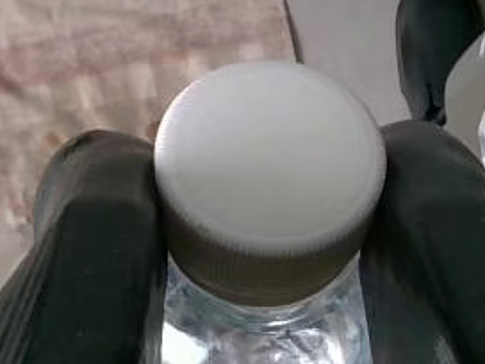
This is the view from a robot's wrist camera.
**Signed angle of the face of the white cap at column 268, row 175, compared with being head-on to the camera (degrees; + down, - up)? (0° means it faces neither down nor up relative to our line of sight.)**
-21

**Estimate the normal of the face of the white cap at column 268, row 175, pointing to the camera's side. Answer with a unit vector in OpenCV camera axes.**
x=-0.02, y=-0.36, z=-0.93

